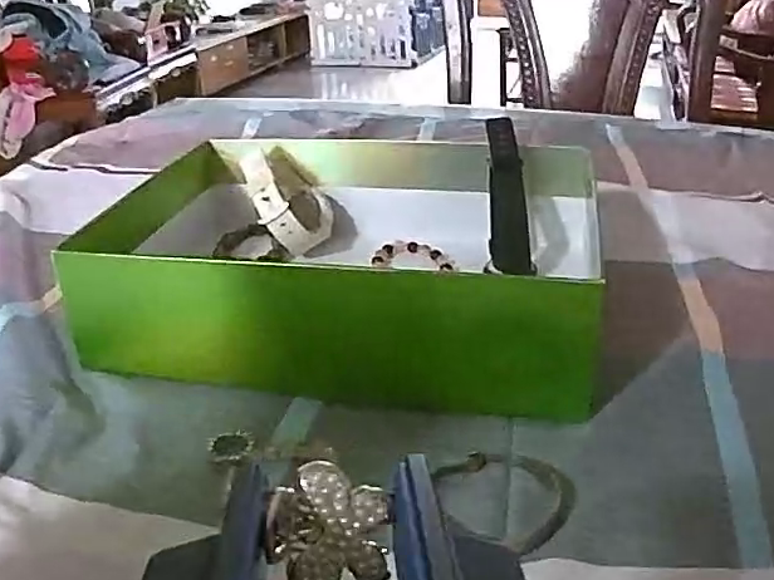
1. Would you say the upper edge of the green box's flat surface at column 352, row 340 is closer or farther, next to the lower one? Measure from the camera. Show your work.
Normal (right, down, forward): (-0.20, 0.48, -0.86)
Result: Closer
